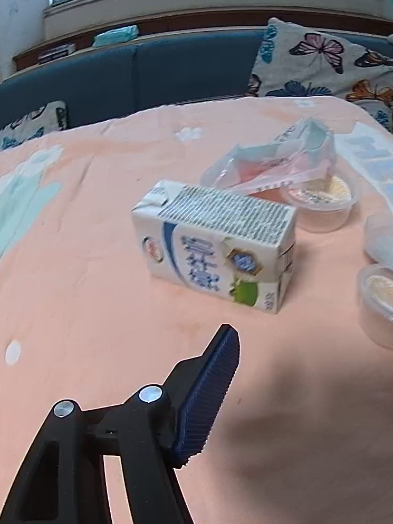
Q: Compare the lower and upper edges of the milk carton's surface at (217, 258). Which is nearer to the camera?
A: Upper.
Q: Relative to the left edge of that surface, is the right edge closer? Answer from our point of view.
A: Yep.
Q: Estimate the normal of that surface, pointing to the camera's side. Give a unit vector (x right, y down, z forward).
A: x=-0.48, y=0.68, z=-0.56
